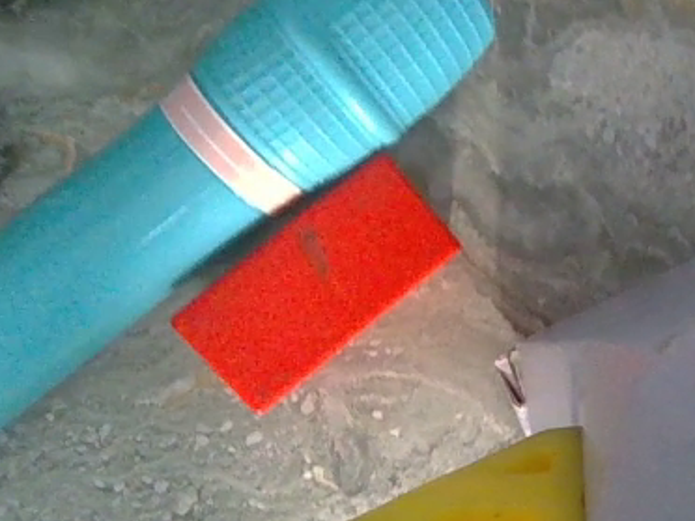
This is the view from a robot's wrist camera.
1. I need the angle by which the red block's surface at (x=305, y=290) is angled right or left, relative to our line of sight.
6° left
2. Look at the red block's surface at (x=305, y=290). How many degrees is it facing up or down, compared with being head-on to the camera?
8° down
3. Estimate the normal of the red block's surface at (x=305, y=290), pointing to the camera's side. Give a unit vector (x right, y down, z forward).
x=-0.05, y=0.11, z=-0.99
